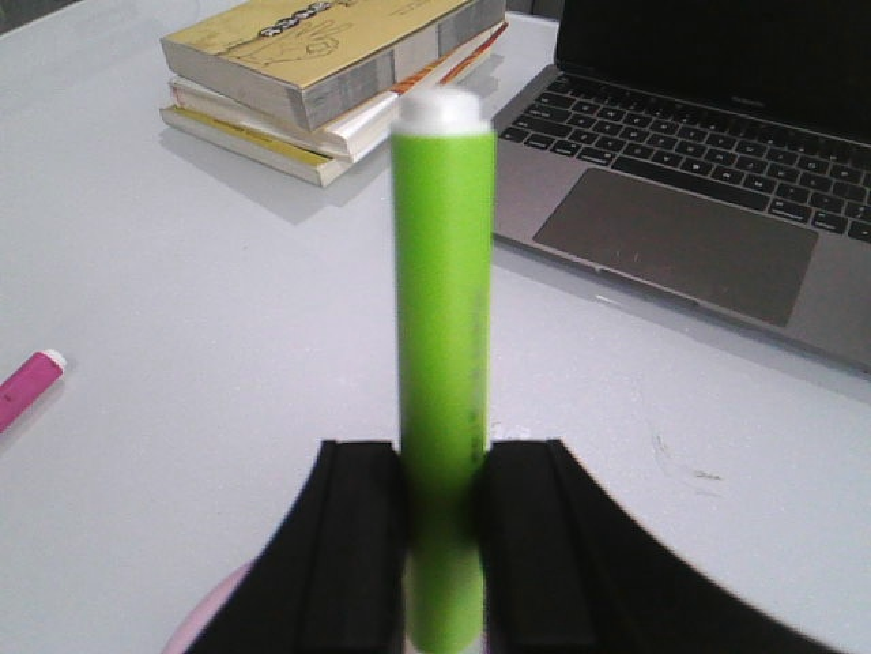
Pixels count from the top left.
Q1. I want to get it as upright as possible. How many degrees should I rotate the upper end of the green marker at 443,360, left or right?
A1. Turn it left by 4°.

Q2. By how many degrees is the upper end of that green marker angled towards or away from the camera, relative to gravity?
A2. Away from the camera by 25°.

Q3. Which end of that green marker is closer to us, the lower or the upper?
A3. The upper end.

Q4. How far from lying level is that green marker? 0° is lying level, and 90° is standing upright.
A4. 65°.

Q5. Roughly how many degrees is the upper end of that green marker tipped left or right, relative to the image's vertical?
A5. 0°.

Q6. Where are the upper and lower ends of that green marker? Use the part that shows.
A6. 443,87 and 442,653

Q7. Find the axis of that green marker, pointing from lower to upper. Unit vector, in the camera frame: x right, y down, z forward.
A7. (0.00, -0.92, -0.39)

